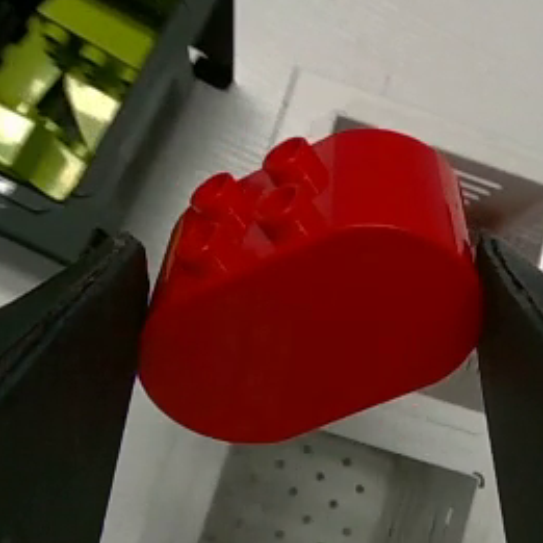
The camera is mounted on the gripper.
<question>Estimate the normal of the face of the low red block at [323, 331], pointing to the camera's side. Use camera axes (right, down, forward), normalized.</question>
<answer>(-0.06, 0.57, -0.82)</answer>
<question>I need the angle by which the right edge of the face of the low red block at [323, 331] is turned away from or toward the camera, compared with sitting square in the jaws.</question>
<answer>1 deg away</answer>
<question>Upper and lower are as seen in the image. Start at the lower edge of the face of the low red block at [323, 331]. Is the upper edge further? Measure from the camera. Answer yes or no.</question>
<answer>no</answer>
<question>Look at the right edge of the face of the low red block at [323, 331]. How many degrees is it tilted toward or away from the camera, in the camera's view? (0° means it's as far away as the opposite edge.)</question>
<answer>0 deg</answer>
